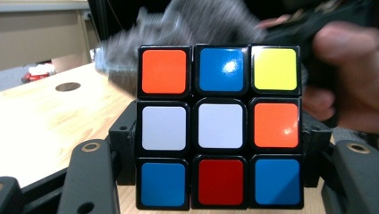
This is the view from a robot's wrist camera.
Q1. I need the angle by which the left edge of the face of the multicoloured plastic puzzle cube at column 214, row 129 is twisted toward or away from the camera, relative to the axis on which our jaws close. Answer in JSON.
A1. {"direction": "away", "degrees": 4}

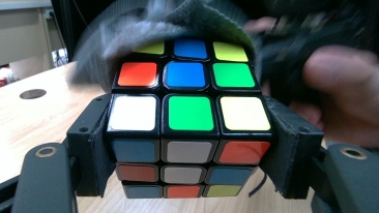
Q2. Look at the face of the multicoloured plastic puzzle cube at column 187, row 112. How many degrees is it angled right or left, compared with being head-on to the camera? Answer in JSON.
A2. {"direction": "right", "degrees": 8}

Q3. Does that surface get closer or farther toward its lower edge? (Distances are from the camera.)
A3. closer

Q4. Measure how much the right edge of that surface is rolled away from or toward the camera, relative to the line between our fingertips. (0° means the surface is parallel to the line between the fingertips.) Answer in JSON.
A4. {"direction": "none", "degrees": 0}

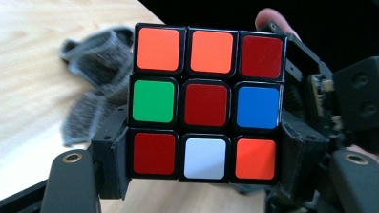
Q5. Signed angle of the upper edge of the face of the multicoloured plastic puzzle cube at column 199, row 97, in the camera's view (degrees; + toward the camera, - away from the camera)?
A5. 1

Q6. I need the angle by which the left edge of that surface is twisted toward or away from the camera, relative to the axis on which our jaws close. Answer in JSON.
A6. {"direction": "away", "degrees": 4}

